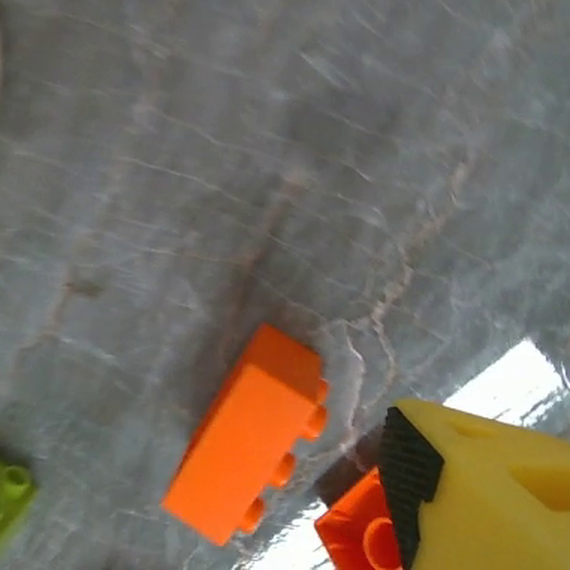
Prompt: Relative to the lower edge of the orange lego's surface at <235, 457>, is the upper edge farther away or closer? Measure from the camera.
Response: closer

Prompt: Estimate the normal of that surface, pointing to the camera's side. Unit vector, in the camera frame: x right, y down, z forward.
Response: (-0.08, 0.25, -0.97)

